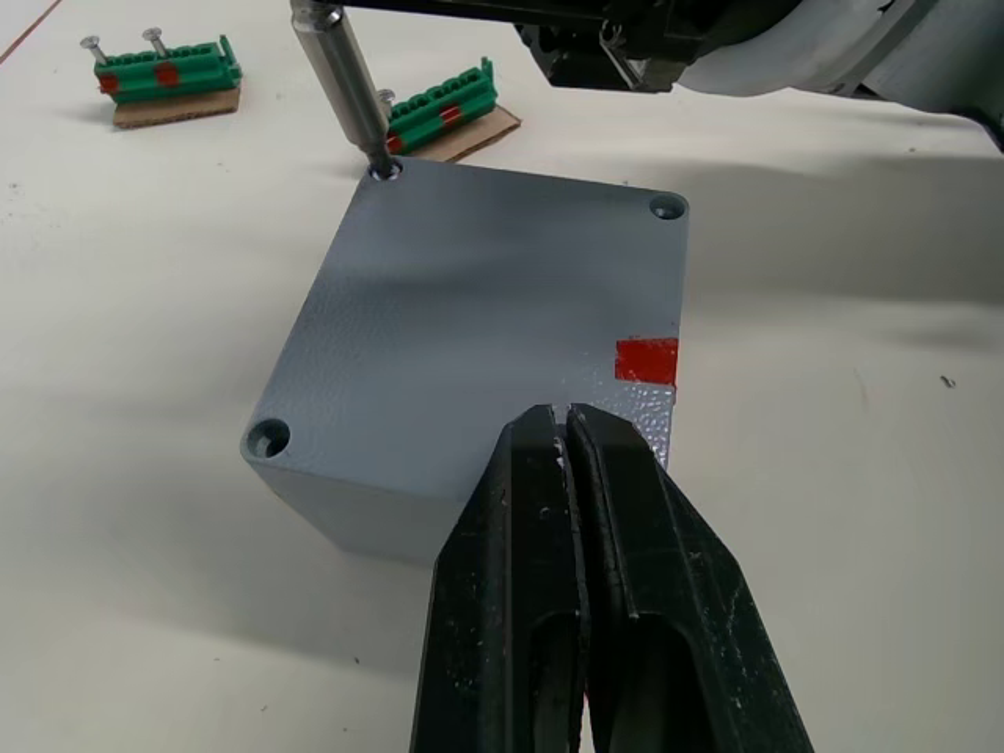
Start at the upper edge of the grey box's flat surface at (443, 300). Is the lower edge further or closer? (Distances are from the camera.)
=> closer
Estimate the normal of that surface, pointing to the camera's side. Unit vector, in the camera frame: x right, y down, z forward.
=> [0.02, -0.51, -0.86]
